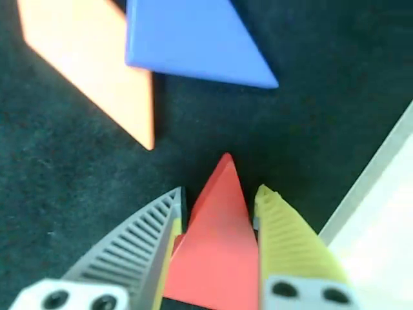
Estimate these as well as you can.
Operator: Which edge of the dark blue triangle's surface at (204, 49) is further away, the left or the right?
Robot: the right edge
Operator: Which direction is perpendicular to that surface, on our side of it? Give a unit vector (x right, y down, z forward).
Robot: [0.24, 0.38, -0.89]
